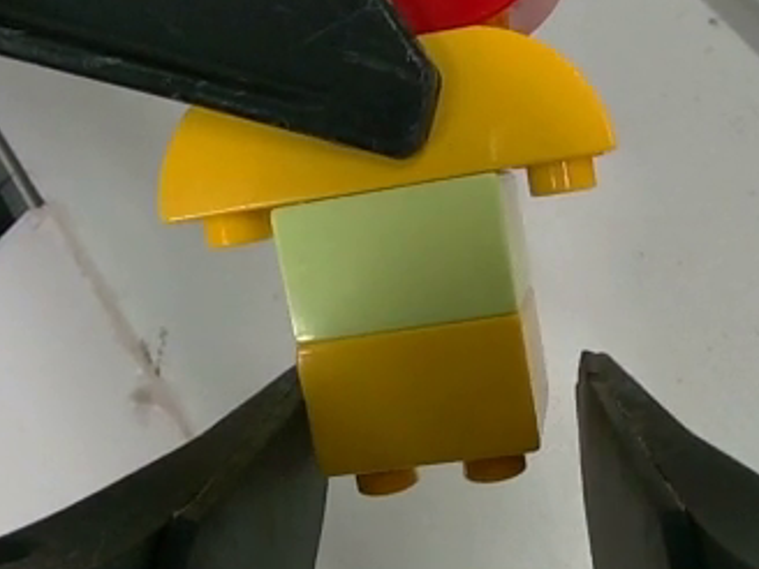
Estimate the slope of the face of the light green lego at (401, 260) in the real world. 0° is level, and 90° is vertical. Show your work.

Normal (right, down, forward): (-0.24, 0.16, -0.96)
Up: (-0.41, -0.12, -0.90)
Result: 19 deg.

